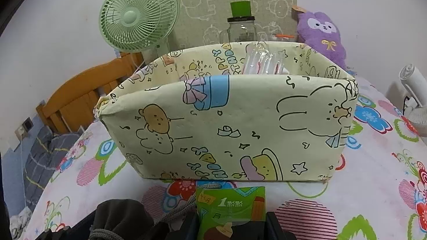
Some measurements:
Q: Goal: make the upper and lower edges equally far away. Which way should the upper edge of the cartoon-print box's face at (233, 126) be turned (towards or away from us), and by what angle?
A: Turn it 36° away from us.
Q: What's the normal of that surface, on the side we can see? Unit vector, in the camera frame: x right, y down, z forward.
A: (-0.15, 0.56, -0.81)
